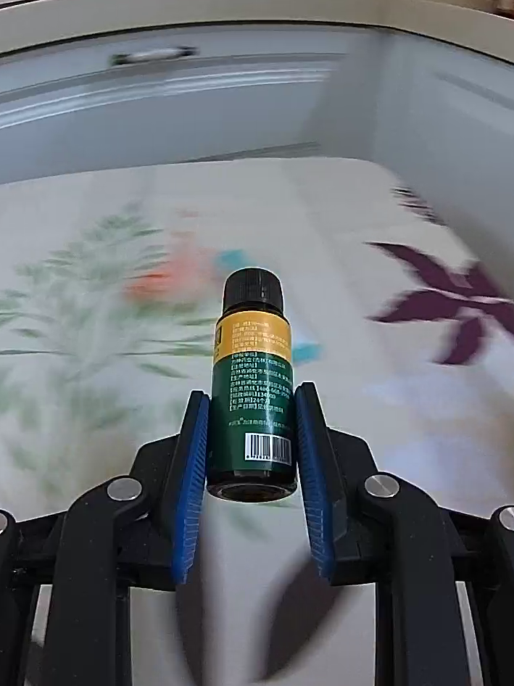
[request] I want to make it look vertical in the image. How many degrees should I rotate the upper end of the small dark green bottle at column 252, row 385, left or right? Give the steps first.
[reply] Ends: upper column 252, row 268; lower column 251, row 502
Result: 0 deg
